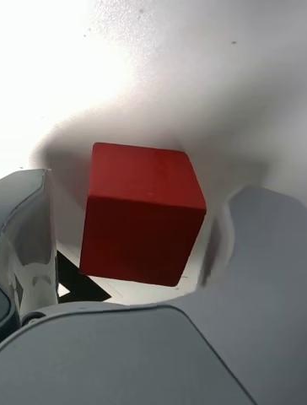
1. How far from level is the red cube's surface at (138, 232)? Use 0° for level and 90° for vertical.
3 deg
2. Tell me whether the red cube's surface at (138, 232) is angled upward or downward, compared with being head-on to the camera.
downward
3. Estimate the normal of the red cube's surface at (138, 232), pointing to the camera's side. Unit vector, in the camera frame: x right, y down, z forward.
(0.10, 0.54, -0.84)
